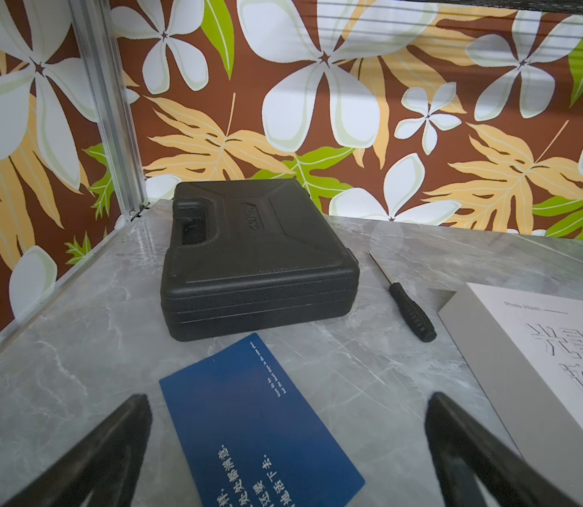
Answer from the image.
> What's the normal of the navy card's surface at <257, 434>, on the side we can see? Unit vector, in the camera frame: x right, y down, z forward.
(0.07, -0.82, -0.56)
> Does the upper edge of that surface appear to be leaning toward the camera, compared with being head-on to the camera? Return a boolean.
False
